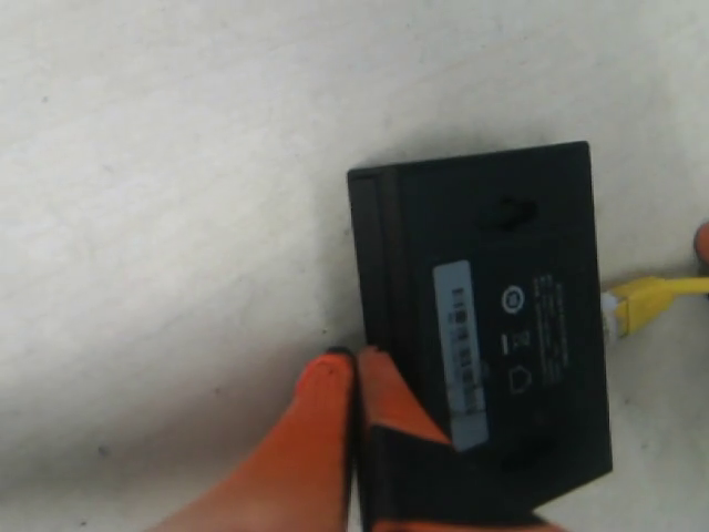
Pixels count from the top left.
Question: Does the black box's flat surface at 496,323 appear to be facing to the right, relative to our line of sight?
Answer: yes

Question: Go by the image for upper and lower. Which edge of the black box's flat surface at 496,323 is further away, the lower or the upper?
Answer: lower

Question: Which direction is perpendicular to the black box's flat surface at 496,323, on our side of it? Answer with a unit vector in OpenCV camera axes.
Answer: x=0.41, y=0.09, z=-0.91

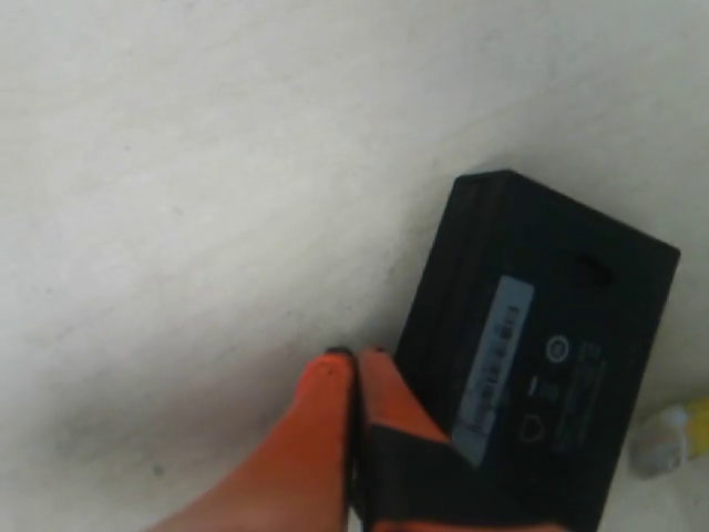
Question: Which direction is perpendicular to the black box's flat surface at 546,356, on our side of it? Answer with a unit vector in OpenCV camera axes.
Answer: x=0.32, y=0.03, z=-0.95

